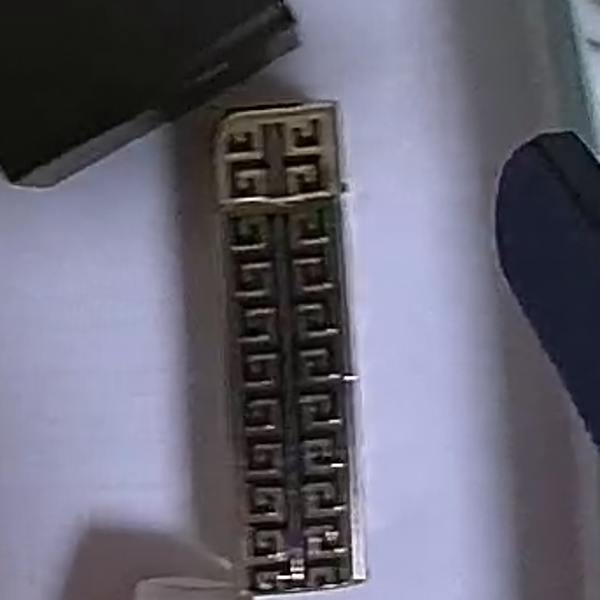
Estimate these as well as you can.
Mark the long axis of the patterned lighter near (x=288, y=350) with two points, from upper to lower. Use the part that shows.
(x=265, y=106) and (x=304, y=591)

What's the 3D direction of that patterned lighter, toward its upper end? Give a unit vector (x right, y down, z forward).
(-0.10, -0.99, -0.06)

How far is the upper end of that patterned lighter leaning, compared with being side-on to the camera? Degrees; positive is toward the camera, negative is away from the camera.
7

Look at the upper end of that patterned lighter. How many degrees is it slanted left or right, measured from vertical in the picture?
5° left

